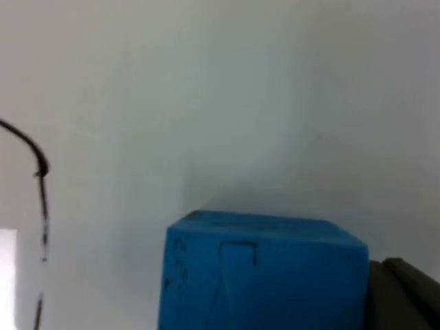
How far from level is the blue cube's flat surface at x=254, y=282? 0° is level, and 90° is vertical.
4°
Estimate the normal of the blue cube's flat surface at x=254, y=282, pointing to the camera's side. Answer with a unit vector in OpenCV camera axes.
[-0.09, -0.11, -0.99]
